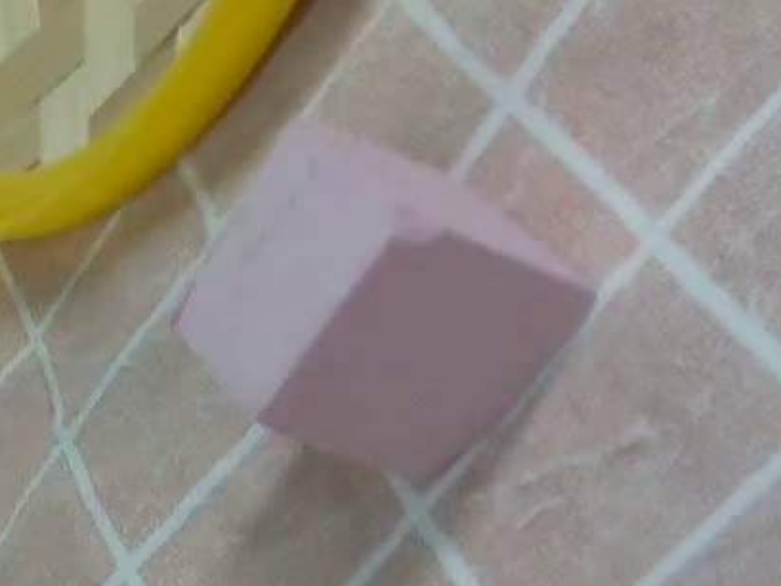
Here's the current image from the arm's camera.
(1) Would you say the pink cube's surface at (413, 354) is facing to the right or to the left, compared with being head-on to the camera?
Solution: to the right
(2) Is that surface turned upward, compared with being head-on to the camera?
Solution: no
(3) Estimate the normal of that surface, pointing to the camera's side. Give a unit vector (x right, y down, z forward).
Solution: (0.39, 0.50, -0.77)
